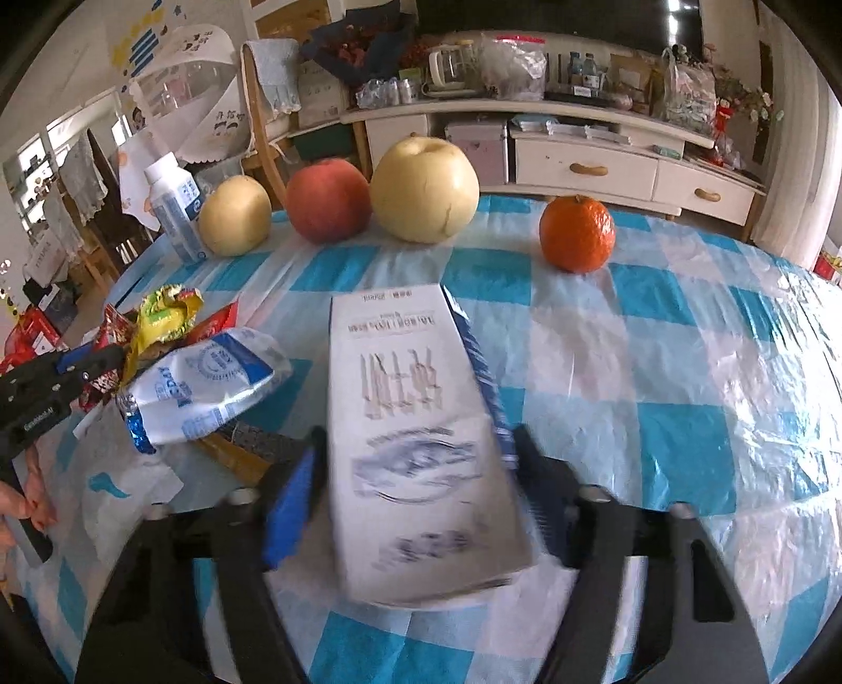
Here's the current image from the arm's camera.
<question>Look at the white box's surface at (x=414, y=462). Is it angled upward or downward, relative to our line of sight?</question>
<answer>Upward.</answer>
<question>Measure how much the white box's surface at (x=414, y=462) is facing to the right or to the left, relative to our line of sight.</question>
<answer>To the left by 1°.</answer>
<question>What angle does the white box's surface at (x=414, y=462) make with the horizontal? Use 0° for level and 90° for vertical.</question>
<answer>9°.</answer>
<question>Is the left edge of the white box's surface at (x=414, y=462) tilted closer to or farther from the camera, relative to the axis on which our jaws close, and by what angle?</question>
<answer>0°.</answer>
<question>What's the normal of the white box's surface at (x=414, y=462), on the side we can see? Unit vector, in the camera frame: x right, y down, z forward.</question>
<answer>(0.00, -0.70, -0.71)</answer>
